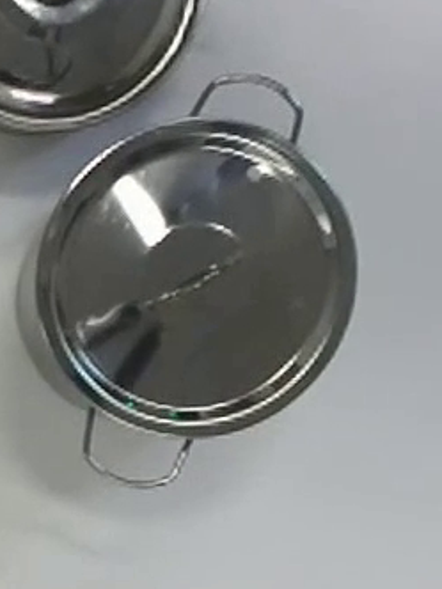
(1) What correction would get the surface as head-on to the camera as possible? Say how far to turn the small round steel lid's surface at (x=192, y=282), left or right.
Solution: turn it 7° left
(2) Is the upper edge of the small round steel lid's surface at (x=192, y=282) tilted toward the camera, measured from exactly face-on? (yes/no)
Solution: no
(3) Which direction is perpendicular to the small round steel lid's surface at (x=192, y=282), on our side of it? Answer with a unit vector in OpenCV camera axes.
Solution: [0.13, -0.13, -0.98]
